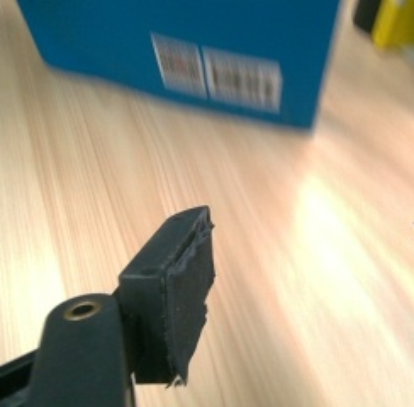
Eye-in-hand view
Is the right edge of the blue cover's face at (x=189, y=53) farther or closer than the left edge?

Closer.

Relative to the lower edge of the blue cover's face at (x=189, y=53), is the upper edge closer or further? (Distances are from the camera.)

Closer.

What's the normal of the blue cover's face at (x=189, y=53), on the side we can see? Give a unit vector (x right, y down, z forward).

x=-0.36, y=0.76, z=-0.55

